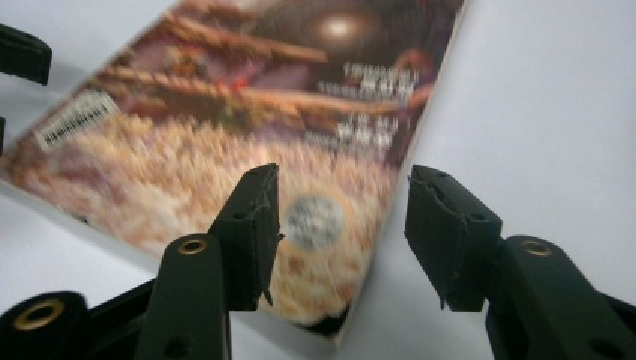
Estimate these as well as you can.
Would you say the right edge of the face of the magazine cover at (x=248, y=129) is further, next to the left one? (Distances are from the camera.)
Nope
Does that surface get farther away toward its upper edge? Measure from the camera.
Yep
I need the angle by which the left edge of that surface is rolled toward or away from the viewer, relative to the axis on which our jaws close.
Away by 5°
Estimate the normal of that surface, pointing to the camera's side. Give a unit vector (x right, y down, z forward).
x=-0.08, y=-0.53, z=-0.85
